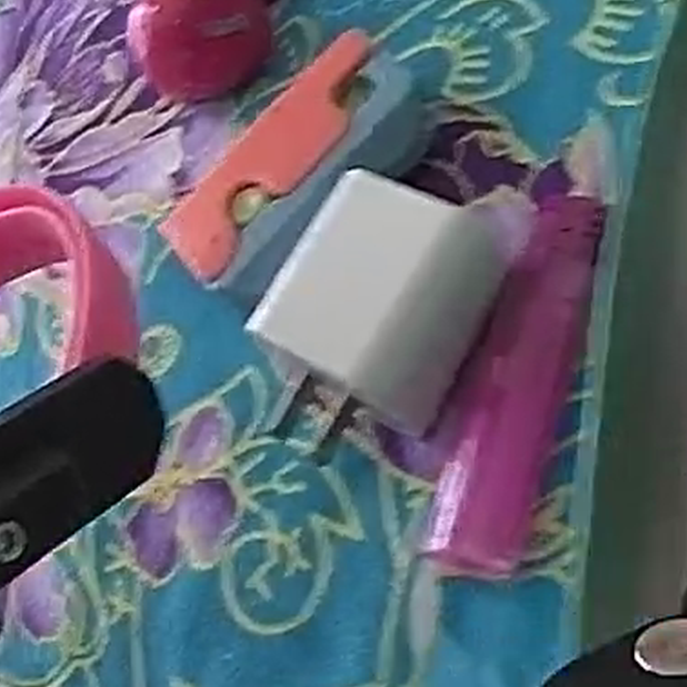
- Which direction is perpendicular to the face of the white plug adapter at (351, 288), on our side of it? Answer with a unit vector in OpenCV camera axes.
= x=-0.51, y=-0.45, z=-0.74
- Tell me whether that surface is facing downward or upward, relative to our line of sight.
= up
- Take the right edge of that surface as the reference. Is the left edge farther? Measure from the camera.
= yes
